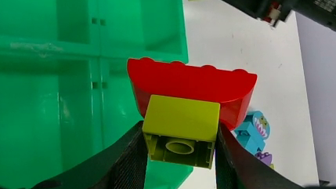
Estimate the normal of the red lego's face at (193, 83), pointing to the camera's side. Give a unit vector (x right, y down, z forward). [-0.07, -0.50, -0.87]
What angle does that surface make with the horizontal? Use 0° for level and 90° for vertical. 49 degrees
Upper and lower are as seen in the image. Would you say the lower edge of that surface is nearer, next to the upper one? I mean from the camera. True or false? True
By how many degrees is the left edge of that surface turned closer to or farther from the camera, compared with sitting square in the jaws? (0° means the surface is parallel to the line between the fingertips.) 0 degrees
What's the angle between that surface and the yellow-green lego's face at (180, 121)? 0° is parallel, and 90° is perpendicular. 2 degrees
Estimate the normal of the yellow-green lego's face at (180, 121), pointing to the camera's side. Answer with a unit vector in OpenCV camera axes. [-0.06, -0.47, -0.88]
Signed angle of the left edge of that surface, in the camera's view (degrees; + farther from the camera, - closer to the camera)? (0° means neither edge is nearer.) 2
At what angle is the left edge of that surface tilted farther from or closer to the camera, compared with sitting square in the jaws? Closer to the camera by 1 degree
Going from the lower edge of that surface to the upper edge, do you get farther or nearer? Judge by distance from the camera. Farther
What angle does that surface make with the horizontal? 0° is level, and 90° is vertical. 48 degrees
